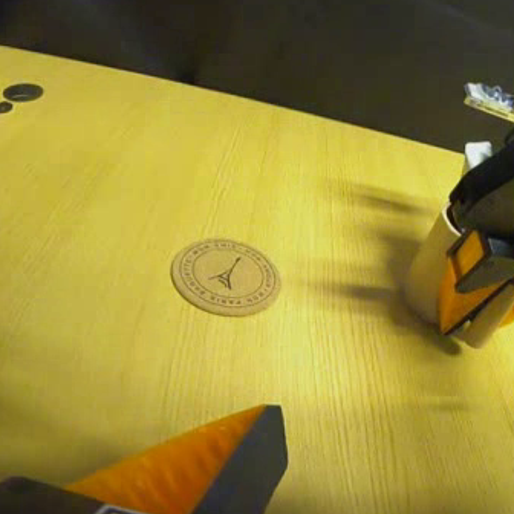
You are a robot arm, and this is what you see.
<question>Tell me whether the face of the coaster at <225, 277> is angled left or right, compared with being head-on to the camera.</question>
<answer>right</answer>
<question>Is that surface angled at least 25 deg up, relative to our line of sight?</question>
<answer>yep</answer>
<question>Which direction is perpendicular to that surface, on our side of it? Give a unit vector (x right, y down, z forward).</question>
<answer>[0.19, -0.68, -0.71]</answer>
